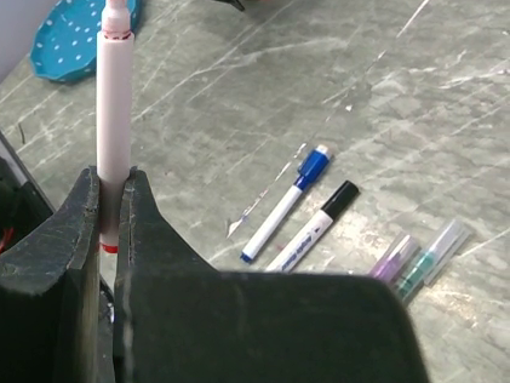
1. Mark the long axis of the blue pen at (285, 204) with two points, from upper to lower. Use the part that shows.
(328, 147) and (243, 260)
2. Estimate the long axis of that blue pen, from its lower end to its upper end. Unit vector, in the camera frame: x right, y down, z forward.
(0.60, -0.80, 0.06)
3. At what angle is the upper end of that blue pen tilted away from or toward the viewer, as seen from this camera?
4° away
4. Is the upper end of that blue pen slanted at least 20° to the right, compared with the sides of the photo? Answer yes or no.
yes
